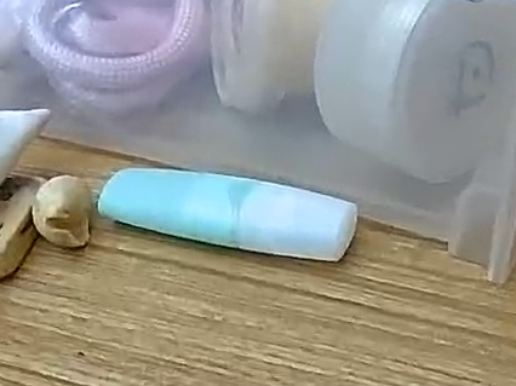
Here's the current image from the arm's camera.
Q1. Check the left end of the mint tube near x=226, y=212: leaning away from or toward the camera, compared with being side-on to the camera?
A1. away

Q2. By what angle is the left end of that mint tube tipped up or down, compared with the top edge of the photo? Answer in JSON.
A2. {"direction": "up", "degrees": 10}

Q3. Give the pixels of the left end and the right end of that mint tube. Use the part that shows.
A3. x=97, y=191 and x=354, y=237

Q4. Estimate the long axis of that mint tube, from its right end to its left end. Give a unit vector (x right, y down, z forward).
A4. x=-0.91, y=-0.16, z=0.38

